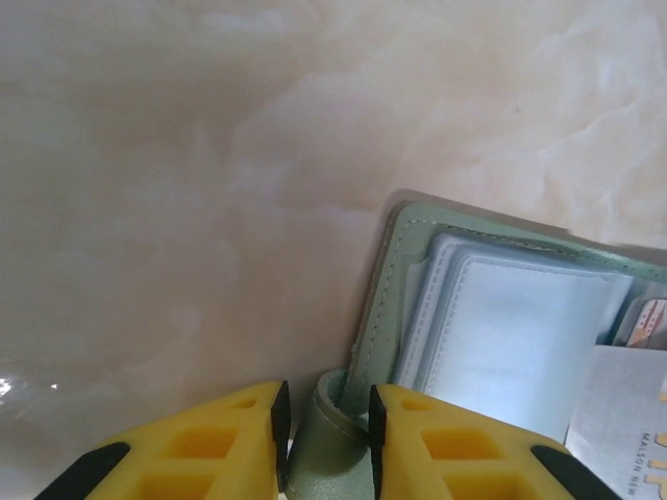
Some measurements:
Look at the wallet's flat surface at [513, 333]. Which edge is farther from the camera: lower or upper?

The lower edge

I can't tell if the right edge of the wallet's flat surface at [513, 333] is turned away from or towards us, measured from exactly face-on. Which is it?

Away from us

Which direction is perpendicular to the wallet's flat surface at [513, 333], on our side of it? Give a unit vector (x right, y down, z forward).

x=0.34, y=0.21, z=-0.92

